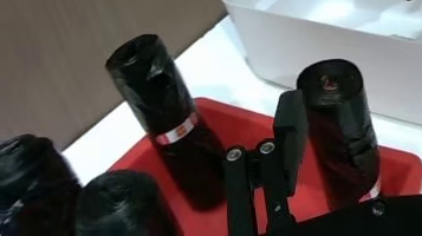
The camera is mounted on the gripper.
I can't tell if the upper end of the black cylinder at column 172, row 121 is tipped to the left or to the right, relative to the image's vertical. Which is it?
Left.
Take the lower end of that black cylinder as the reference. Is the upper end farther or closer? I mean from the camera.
Closer.
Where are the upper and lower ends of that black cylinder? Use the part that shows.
column 126, row 42 and column 219, row 203
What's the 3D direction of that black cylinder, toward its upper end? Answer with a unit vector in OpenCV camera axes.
[-0.41, -0.73, -0.55]
